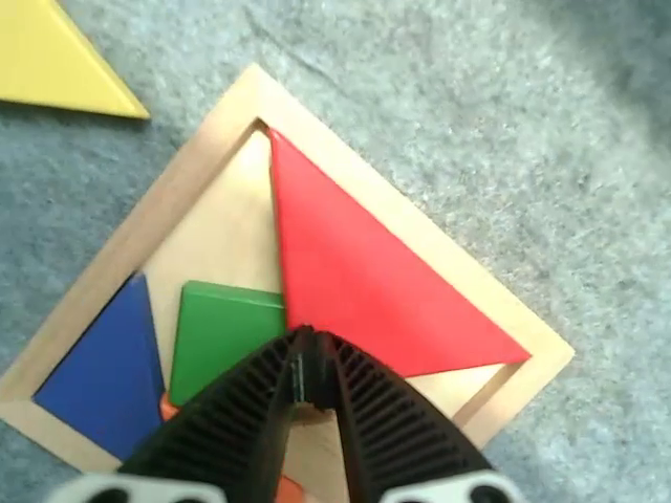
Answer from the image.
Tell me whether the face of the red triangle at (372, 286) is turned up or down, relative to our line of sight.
down
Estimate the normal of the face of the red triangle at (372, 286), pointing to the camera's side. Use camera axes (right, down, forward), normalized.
x=0.05, y=0.19, z=-0.98
